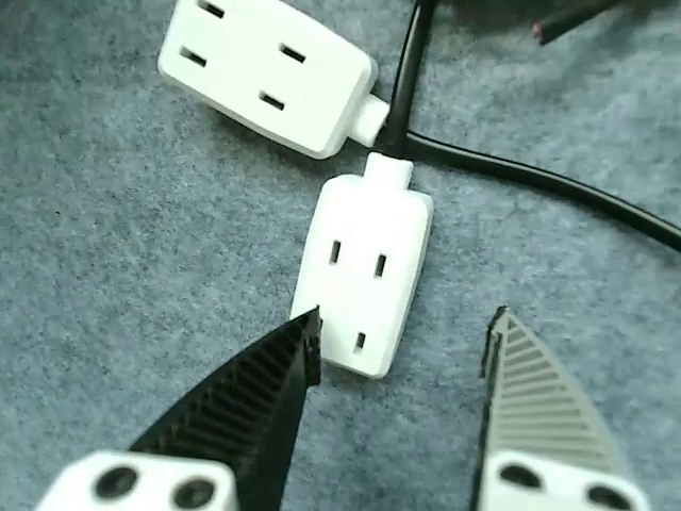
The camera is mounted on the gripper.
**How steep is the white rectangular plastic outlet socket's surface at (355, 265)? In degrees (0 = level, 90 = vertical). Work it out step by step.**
Normal (right, down, forward): [-0.30, 0.16, -0.94]
Up: [-0.30, 0.25, -0.92]
Result: 5°

